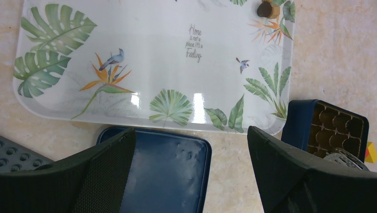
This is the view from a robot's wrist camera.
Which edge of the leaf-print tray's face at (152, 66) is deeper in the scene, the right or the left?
the right edge
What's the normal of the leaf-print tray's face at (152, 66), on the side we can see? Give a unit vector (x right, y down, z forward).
(0.34, 0.00, -0.94)
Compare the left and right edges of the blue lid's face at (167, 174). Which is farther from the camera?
the right edge
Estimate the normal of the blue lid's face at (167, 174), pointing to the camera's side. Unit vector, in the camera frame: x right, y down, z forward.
(0.33, -0.01, -0.94)
